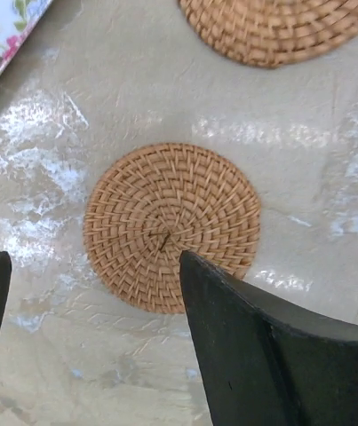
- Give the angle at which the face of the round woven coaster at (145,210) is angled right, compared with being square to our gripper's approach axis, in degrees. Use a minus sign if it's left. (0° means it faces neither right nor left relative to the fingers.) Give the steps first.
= Normal (right, down, forward): x=-0.02, y=0.19, z=-0.98
Fingers: x=-0.14, y=-0.76, z=0.64
Result: -17
